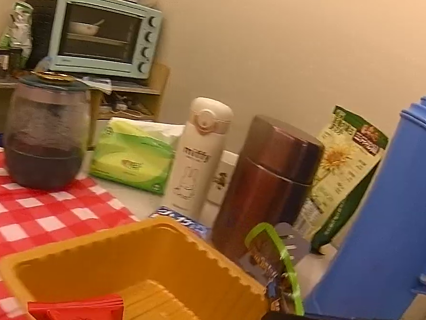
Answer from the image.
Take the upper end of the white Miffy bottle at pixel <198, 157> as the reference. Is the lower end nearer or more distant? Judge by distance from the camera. more distant
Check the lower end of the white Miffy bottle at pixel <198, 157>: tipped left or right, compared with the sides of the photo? left
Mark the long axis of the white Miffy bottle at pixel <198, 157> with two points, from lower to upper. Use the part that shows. <180, 214> and <214, 100>
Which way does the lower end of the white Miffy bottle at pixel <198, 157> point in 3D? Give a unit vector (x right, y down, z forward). [-0.31, 0.91, 0.28]
